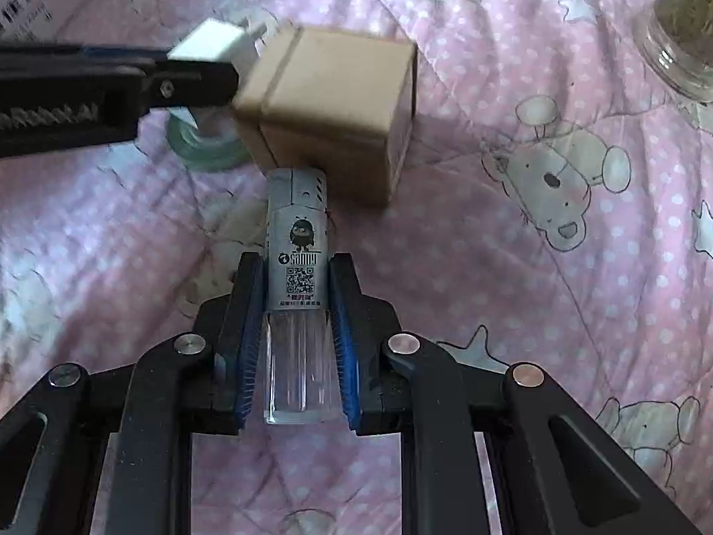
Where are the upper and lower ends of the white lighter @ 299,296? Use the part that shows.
293,168 and 304,423
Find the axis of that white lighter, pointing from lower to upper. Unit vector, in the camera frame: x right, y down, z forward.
[-0.08, -0.99, 0.13]
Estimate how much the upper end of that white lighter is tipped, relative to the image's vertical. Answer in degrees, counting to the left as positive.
3
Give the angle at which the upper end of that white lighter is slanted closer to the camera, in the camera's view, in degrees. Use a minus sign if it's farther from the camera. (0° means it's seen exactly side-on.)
-4
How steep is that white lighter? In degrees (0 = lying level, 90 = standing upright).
7°.
